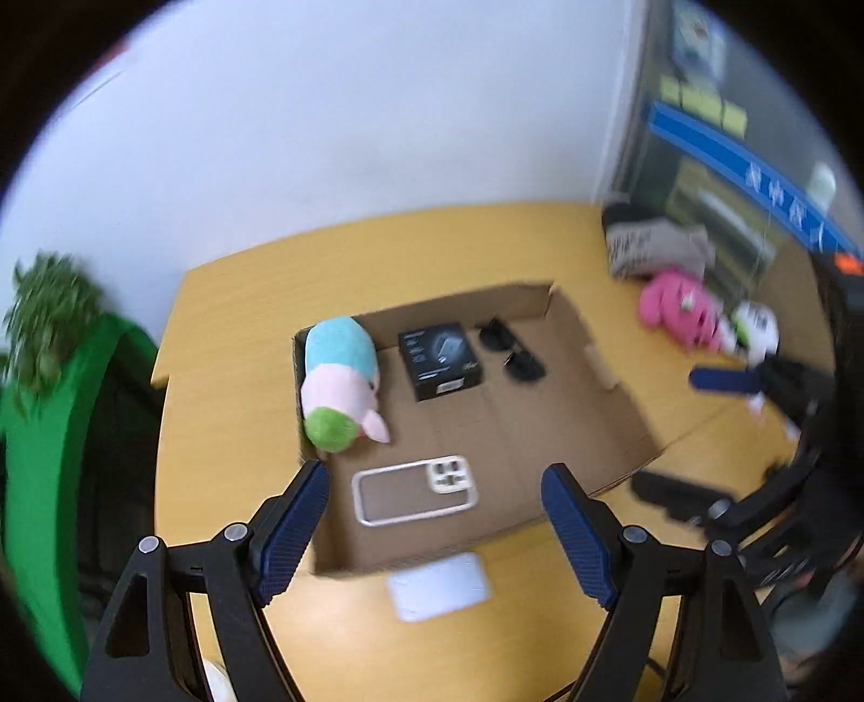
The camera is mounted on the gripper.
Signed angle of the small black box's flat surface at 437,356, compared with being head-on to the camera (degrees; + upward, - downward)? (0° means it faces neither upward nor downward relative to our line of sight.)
38
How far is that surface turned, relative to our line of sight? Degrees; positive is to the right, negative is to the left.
4
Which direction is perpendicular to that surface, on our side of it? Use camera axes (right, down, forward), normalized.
x=0.04, y=-0.62, z=-0.78
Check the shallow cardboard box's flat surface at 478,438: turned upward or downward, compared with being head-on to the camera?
up
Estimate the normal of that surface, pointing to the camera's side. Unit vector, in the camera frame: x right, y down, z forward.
x=0.00, y=-0.63, z=-0.78
